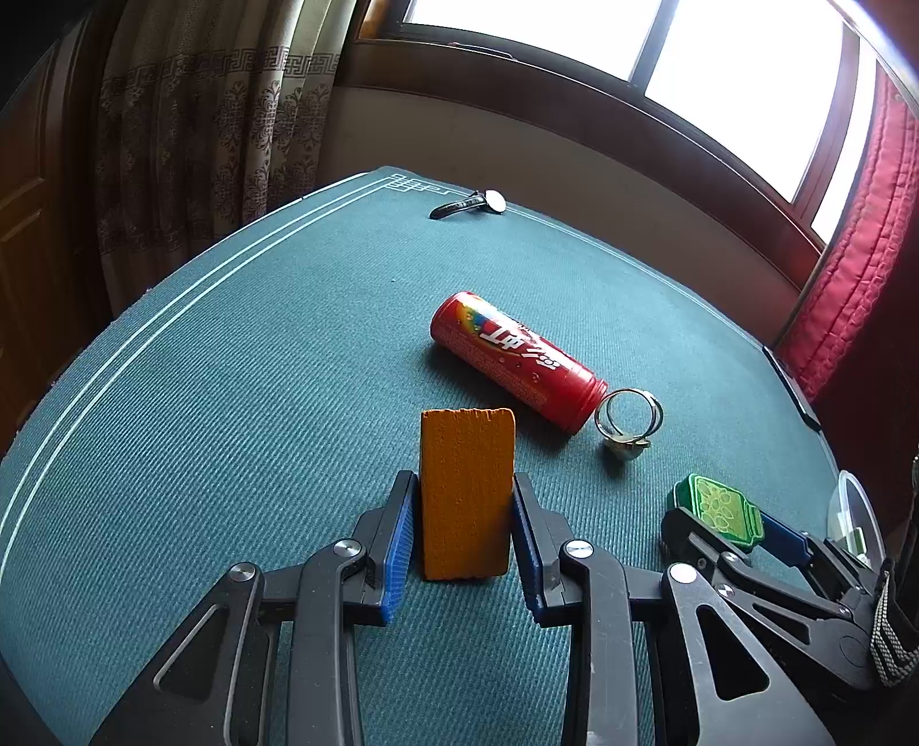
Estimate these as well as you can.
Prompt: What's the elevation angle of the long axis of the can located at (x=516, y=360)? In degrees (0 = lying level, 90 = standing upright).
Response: 1 degree

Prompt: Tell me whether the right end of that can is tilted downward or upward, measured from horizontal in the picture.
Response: downward

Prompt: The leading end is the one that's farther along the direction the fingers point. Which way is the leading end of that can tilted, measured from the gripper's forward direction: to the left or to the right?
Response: to the left

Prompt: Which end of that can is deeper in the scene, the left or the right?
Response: the left end

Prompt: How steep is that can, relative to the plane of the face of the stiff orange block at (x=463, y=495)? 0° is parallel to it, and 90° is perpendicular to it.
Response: 20 degrees

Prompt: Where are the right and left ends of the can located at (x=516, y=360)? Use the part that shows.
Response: (x=591, y=415) and (x=439, y=306)

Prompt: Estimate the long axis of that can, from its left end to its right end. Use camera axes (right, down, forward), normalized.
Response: x=0.77, y=0.58, z=-0.28

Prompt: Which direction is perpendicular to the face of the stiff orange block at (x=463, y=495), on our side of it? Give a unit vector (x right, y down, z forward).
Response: x=0.10, y=-0.01, z=-1.00

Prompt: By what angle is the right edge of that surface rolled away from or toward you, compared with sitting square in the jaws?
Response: 5 degrees away from me

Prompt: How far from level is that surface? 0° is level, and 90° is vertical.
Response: 45 degrees

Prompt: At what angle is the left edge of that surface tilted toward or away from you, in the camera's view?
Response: 7 degrees toward me

